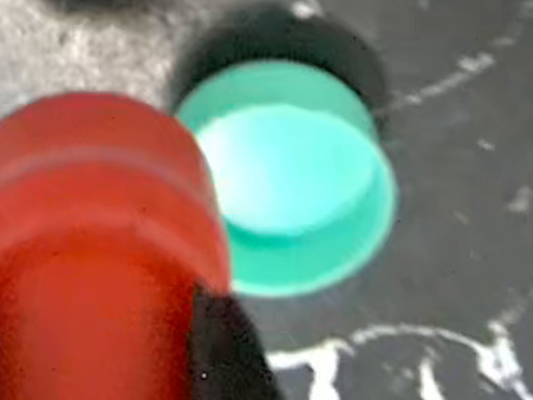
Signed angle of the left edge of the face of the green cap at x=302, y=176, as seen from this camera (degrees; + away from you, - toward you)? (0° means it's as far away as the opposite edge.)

0

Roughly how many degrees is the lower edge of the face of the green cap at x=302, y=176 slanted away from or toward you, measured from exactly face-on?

41° away

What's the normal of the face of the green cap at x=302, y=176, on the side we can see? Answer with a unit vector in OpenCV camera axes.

x=-0.03, y=0.66, z=-0.75

